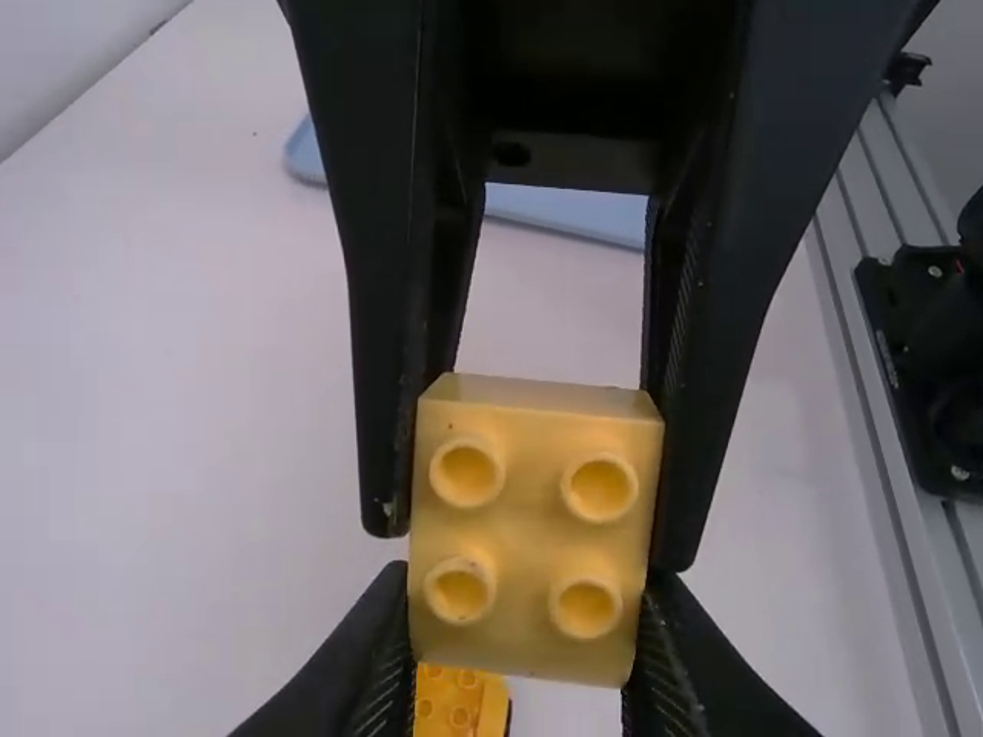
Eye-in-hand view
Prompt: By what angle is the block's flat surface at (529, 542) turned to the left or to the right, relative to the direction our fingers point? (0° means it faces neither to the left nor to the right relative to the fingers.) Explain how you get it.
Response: Normal (right, down, forward): x=-0.12, y=0.19, z=-0.97
Fingers: x=0.02, y=-0.43, z=0.90
Result: 6° to the left.

